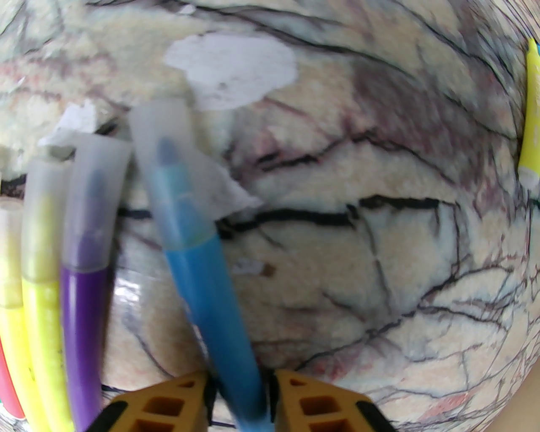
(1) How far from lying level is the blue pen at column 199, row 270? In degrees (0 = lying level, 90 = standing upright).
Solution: 4°
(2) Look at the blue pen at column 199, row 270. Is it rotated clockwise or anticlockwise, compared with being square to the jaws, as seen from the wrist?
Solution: Anticlockwise
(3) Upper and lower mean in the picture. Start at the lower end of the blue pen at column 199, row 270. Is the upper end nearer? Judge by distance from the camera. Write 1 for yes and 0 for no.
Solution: 1
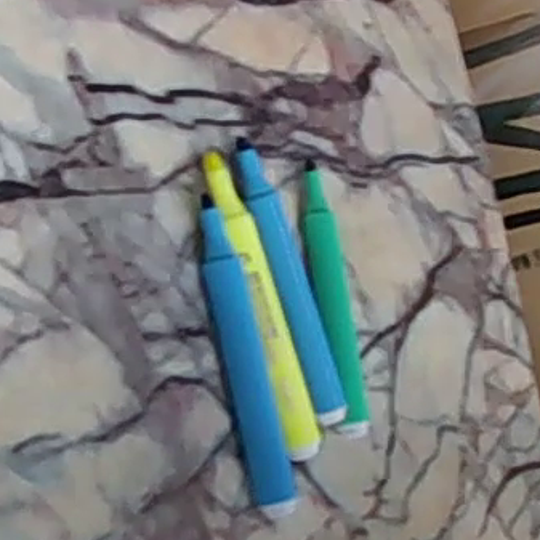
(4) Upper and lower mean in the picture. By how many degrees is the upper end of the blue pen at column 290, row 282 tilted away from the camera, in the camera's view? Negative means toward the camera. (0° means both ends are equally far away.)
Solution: -5
